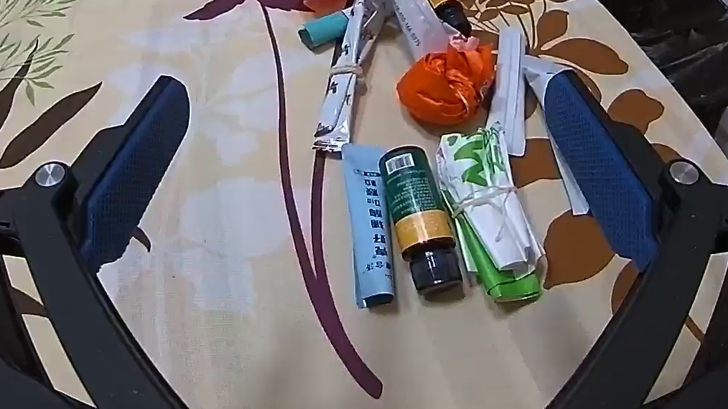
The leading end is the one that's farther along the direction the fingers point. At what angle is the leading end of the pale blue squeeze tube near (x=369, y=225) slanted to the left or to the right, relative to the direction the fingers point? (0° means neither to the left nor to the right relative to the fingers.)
To the left by 4°
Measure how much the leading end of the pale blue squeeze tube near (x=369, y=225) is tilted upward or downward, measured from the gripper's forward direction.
Upward by 9°
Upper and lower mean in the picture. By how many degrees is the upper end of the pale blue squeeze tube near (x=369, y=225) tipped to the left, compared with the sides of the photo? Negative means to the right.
7
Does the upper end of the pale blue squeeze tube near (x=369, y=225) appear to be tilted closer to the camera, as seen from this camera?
No
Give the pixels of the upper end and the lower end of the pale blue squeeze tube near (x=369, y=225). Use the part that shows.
(x=359, y=143) and (x=378, y=307)
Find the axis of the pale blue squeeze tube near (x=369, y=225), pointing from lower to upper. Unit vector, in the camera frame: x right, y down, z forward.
(-0.08, -0.83, 0.54)
